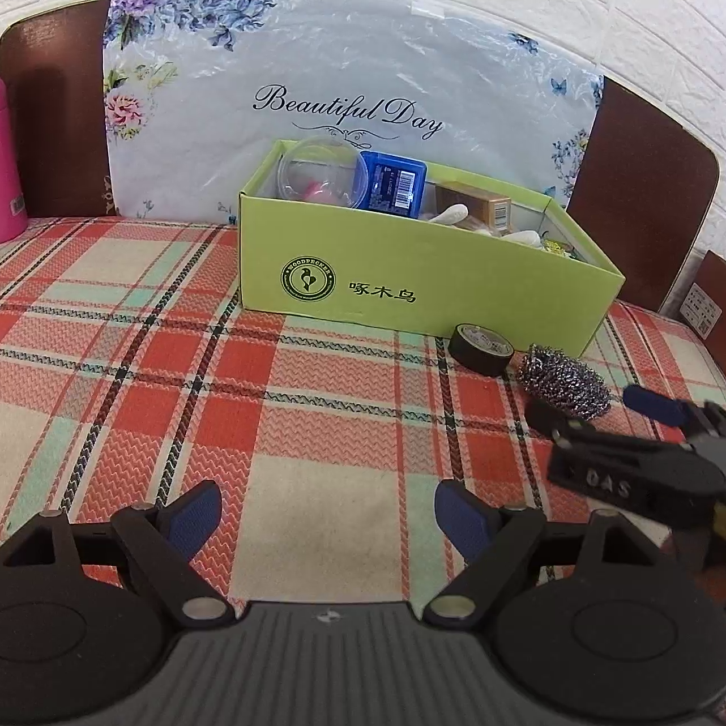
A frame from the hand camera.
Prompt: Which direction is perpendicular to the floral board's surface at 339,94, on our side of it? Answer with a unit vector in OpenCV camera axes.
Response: [0.01, 0.66, -0.75]

